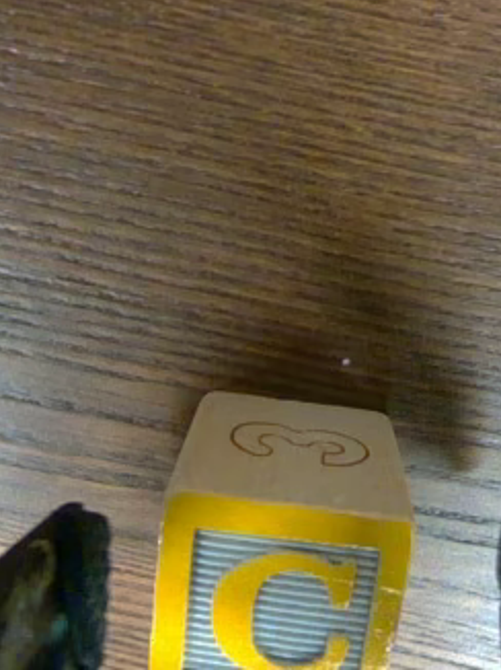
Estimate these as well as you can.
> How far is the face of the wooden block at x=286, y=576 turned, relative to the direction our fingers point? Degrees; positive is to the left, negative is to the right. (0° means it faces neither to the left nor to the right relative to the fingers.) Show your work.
Normal (right, down, forward): (-0.09, 0.27, -0.96)
Fingers: (0.04, -0.48, 0.87)
Result: 3
